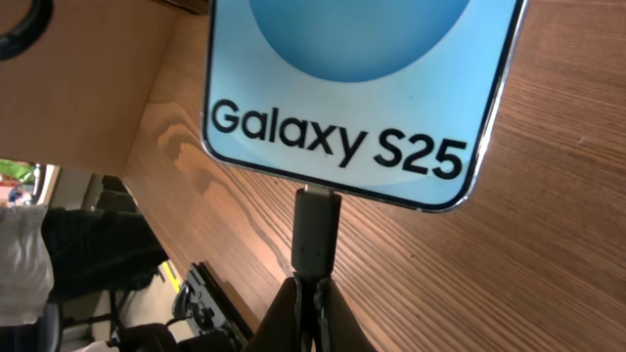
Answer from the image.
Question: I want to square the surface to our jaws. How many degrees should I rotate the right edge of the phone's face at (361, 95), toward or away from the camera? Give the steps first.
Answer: Normal (right, down, forward): x=-0.27, y=0.17, z=-0.95
Line between the fingertips: x=1.00, y=0.01, z=0.00
Result: Turn it 16° away from the camera

